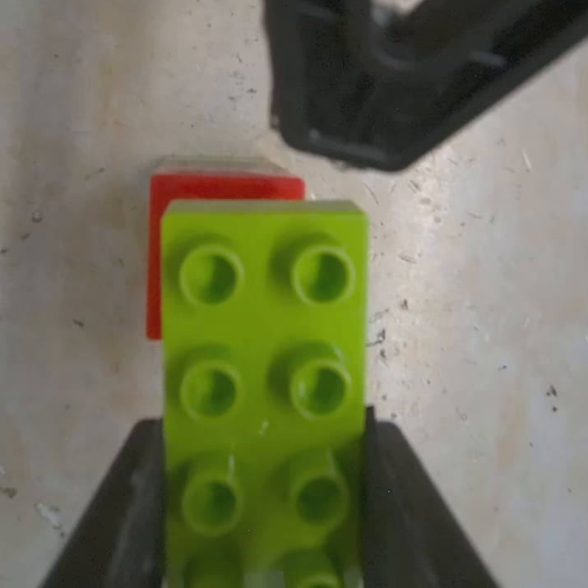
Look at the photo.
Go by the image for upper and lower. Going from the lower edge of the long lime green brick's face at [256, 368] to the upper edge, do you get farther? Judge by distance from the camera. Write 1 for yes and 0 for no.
0
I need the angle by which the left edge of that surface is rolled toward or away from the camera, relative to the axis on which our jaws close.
Away by 1°.
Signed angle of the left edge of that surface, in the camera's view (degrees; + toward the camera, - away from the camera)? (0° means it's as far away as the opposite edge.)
0
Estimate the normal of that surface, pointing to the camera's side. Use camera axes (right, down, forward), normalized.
[0.07, 0.28, -0.96]
